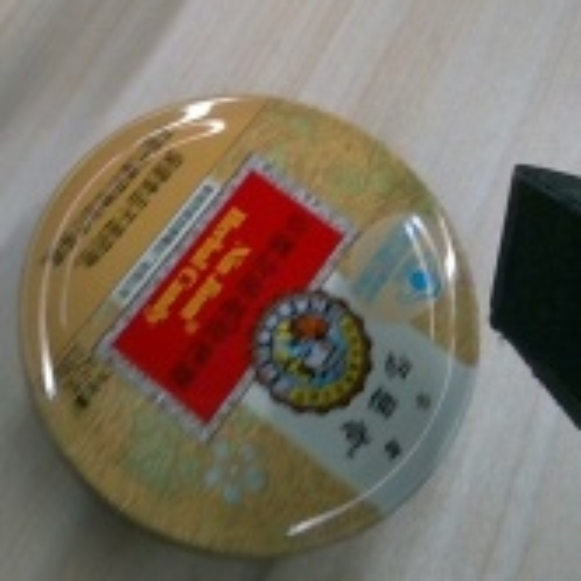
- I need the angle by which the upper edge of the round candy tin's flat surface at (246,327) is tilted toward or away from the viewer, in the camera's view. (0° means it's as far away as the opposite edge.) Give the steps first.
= Normal (right, down, forward): (0.17, -0.20, -0.96)
Result: away from the viewer by 9°
